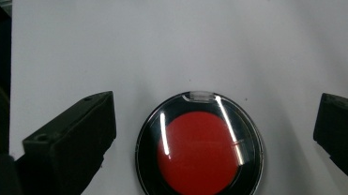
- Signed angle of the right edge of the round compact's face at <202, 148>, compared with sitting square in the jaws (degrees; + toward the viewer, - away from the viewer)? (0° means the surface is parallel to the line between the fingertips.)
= 2
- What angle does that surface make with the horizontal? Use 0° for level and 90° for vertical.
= 1 degree
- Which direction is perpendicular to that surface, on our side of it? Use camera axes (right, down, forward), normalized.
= [-0.12, -0.26, -0.96]
